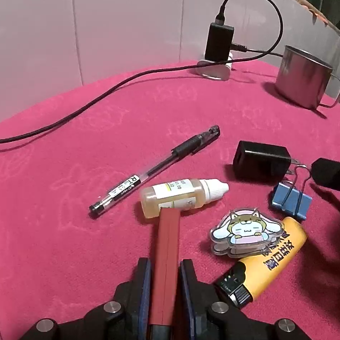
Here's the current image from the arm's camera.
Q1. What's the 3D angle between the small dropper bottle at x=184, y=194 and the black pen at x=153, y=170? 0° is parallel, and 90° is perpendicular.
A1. 29°.

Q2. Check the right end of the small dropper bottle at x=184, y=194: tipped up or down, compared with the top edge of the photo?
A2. Up.

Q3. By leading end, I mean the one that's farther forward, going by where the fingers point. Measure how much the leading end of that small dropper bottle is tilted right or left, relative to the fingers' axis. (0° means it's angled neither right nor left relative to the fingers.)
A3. Right by 74°.

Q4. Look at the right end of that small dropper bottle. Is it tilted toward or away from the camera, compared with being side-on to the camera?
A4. Away from the camera.

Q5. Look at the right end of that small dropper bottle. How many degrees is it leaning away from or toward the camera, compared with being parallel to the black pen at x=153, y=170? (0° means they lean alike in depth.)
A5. Toward the camera by 12°.

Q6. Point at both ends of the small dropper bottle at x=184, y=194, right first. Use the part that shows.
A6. x=228, y=188 and x=140, y=201

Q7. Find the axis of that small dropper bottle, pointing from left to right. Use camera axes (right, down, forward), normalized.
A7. [0.95, -0.11, 0.31]

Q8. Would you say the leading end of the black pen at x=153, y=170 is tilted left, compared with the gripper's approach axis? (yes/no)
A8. No.

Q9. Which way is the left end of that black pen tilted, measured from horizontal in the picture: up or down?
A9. Down.

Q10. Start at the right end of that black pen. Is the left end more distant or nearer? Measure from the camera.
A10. Nearer.

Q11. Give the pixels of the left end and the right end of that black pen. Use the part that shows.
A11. x=89, y=214 and x=220, y=129

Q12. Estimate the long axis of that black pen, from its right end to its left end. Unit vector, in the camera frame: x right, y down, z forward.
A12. [-0.69, 0.47, -0.55]

